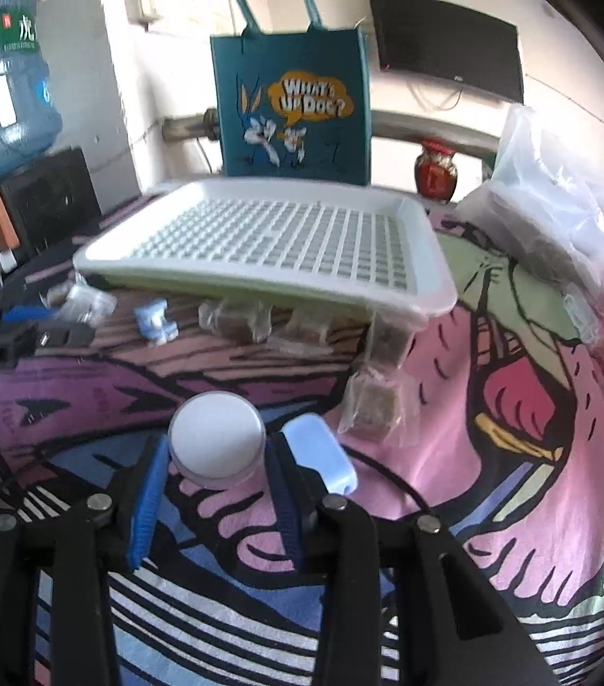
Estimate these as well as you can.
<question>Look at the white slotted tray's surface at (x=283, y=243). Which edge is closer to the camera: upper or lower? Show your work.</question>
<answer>Normal (right, down, forward): x=0.05, y=-0.74, z=-0.68
Result: the lower edge</answer>
